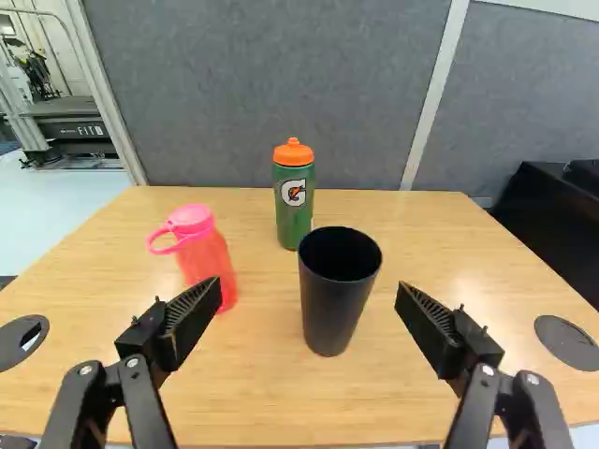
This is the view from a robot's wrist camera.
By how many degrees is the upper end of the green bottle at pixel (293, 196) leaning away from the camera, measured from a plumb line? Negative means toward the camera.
1
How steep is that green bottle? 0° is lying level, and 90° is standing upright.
88 degrees
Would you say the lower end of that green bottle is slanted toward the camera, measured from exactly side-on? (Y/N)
N
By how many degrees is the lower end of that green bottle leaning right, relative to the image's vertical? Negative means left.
-1
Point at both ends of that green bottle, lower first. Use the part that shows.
(292, 250) and (294, 138)
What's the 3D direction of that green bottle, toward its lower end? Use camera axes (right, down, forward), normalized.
x=-0.03, y=0.83, z=0.56
